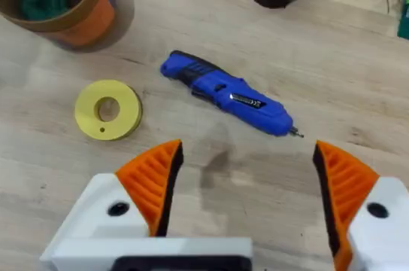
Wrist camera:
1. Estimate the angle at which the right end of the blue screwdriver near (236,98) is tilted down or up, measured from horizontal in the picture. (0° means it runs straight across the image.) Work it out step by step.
Ends: right (302,137); left (166,57)
Result: 30° down
